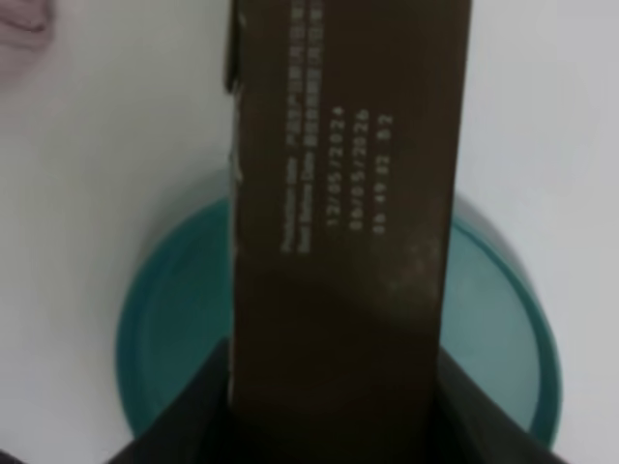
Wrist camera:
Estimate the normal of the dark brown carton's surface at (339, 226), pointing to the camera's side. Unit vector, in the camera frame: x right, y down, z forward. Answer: (0.03, 0.15, -0.99)
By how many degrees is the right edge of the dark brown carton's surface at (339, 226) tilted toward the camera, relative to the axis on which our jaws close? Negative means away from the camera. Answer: 0
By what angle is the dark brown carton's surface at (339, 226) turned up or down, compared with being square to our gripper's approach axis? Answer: 14 deg up
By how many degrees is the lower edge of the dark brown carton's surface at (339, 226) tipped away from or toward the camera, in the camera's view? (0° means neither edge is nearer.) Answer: 8 deg away from the camera
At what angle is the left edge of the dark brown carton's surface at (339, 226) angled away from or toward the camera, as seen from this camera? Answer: 5 deg toward the camera
